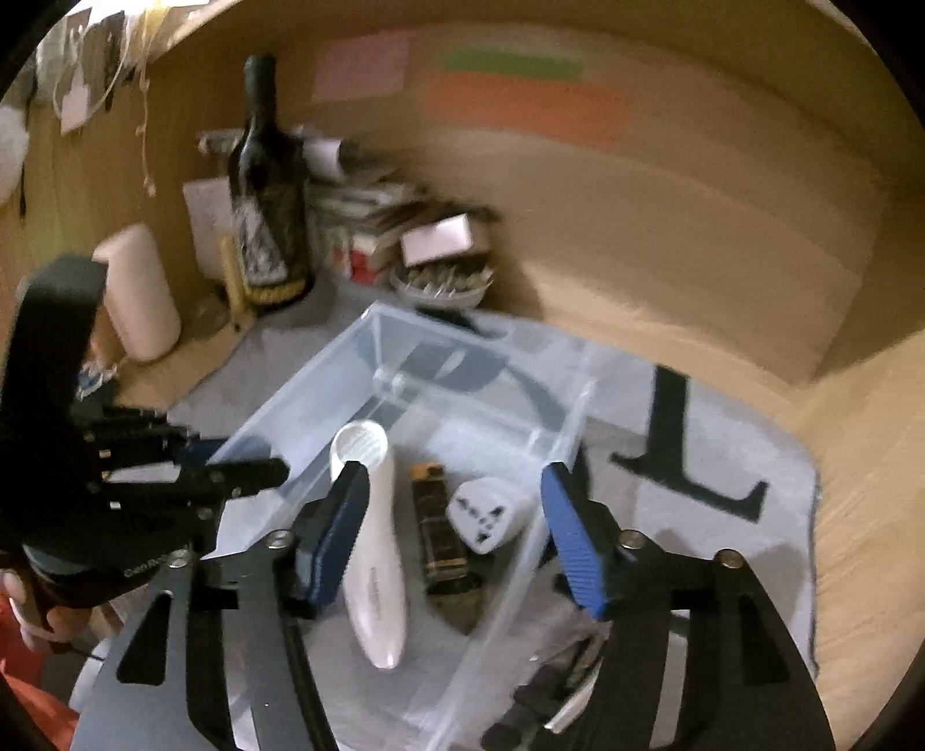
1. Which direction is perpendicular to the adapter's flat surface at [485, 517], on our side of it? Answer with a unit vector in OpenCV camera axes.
x=-0.53, y=-0.23, z=-0.82
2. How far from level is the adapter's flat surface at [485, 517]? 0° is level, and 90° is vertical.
47°
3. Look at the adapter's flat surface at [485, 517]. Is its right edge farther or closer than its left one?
Closer
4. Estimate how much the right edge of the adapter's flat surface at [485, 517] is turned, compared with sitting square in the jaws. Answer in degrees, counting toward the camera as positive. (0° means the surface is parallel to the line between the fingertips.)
34
